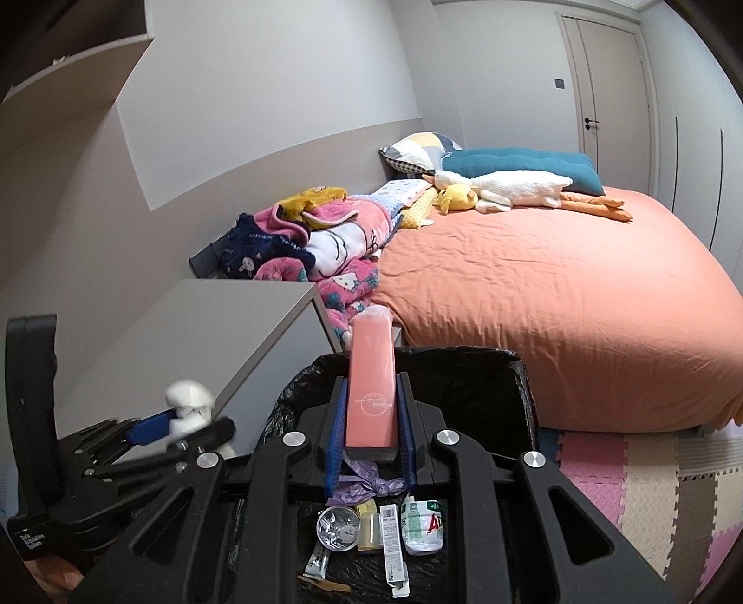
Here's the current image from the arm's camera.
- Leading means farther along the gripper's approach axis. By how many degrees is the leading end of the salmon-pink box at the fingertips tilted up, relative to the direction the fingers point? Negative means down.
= 34
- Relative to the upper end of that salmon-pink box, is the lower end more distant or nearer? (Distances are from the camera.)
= nearer
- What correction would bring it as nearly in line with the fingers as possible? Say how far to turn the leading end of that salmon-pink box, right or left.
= turn it right by 1 degree
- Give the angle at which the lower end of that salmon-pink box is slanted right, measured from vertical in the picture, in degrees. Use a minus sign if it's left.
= 1
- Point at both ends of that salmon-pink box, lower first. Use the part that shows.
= (372, 462) and (370, 305)
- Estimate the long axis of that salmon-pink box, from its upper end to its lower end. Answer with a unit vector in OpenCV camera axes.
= (0.01, 0.73, -0.69)
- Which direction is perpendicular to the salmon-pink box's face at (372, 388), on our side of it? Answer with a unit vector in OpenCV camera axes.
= (0.00, -0.69, -0.73)
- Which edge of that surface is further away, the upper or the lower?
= the upper edge
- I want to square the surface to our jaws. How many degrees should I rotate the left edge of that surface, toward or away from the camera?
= 0 degrees
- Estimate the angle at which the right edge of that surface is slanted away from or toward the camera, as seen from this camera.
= 0 degrees
